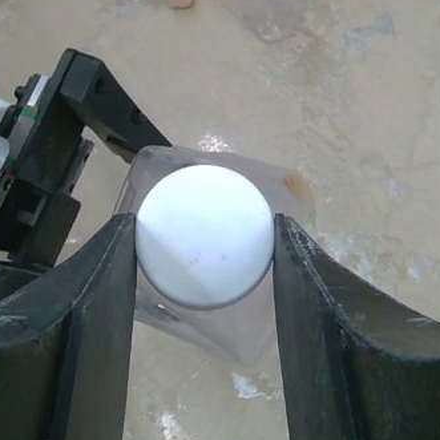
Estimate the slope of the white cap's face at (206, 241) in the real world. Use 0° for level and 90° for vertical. 25 deg
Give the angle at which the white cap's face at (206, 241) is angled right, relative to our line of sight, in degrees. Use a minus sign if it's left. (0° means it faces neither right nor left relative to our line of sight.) 3
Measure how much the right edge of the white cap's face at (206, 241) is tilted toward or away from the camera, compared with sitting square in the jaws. 3 deg away
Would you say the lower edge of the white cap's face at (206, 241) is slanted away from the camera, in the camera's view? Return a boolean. true
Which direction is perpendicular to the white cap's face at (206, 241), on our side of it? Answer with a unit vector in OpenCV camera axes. (0.07, 0.11, -0.99)
